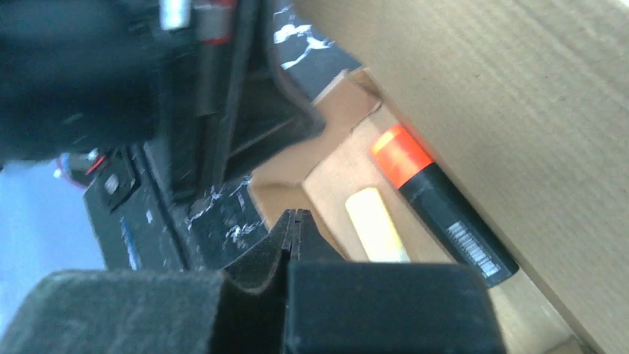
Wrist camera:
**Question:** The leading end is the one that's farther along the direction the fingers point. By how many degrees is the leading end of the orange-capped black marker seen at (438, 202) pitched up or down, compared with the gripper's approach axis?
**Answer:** Up by 20 deg.

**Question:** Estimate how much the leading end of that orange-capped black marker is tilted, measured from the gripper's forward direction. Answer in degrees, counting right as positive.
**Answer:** -35

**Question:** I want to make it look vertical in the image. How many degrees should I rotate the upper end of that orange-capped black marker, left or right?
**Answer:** Turn it right by 39 deg.

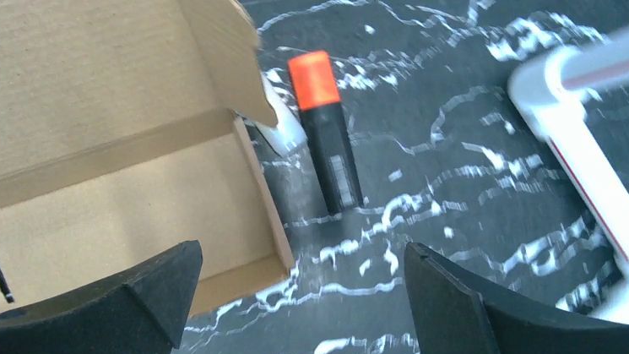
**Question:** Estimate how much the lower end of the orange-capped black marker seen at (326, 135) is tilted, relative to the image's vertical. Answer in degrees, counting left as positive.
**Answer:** -14

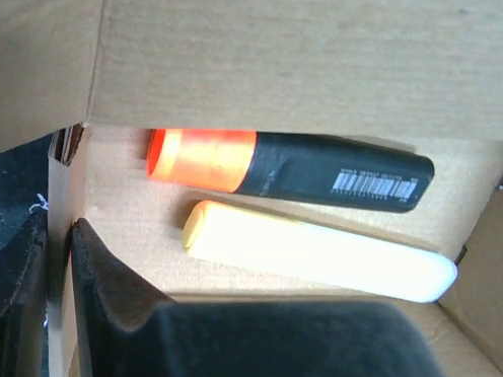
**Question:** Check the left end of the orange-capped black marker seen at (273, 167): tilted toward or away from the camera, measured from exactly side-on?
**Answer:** Toward the camera.

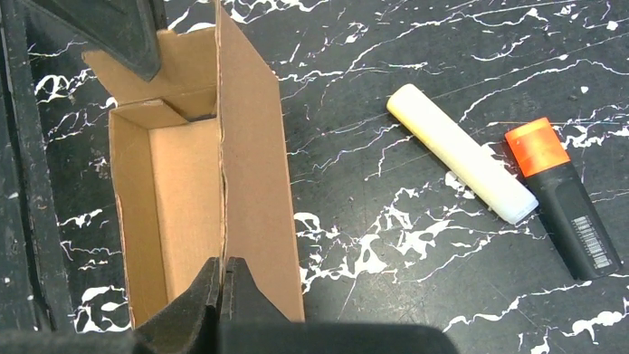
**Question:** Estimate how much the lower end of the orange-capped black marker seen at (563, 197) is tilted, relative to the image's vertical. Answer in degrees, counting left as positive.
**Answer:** -26

